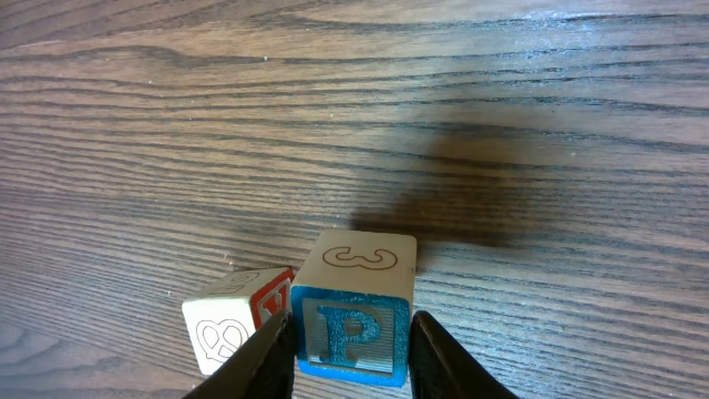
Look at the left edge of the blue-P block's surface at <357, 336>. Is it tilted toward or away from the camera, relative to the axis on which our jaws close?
away
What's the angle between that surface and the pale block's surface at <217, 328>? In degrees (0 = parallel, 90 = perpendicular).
10°
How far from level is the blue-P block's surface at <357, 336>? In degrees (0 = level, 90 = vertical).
11°
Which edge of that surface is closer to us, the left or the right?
the right edge
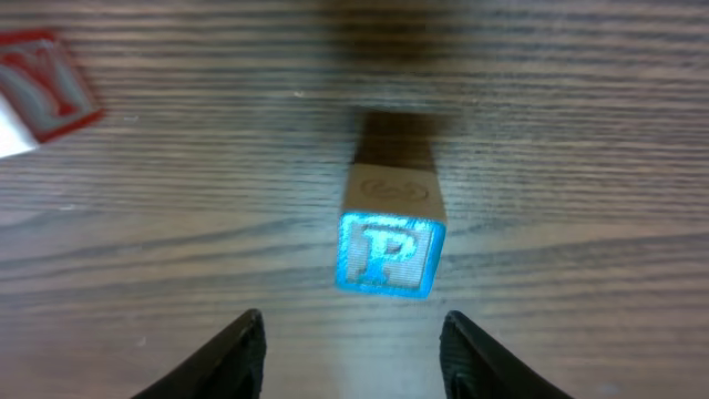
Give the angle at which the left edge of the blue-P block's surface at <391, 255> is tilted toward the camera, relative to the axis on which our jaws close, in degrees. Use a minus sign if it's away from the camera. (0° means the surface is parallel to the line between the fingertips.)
-6
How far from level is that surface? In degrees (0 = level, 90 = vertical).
2°
